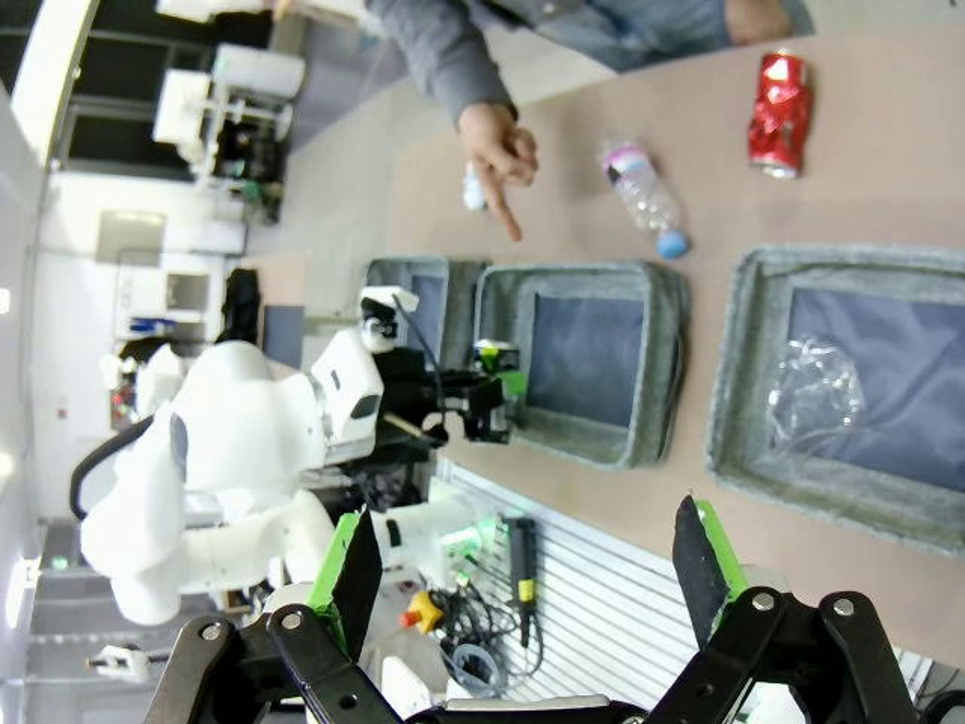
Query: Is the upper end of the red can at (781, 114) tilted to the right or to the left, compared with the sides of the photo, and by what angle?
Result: 5° right.
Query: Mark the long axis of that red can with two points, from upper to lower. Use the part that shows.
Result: (785, 52) and (775, 176)
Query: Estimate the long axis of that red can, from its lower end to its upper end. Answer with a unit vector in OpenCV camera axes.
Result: x=0.13, y=-0.96, z=-0.25
